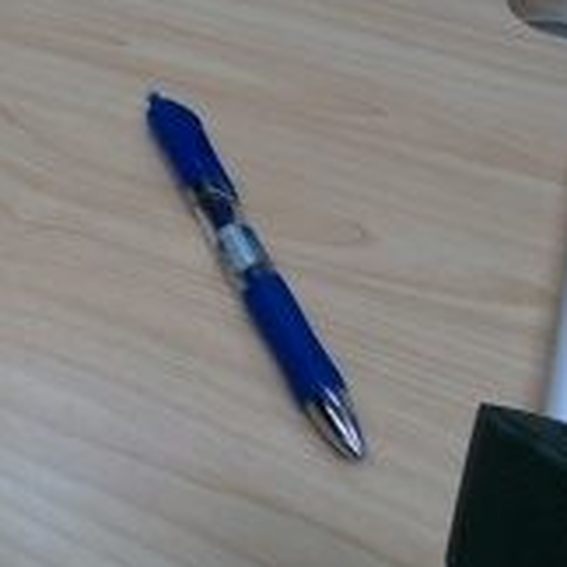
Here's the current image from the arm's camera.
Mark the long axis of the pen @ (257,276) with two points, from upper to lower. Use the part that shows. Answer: (157,91) and (356,459)
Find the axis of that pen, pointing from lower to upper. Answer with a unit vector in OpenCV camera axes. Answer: x=-0.39, y=-0.68, z=0.62
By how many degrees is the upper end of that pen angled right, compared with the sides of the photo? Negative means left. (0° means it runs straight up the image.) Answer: -28
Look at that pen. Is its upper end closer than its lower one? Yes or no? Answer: no
